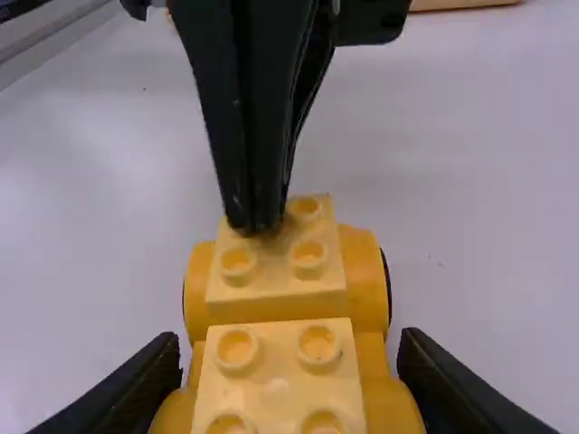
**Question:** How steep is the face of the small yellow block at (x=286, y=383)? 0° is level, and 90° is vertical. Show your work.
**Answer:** Normal (right, down, forward): [-0.07, -0.72, -0.70]
Up: [-0.10, -0.72, -0.69]
Result: 2 degrees.

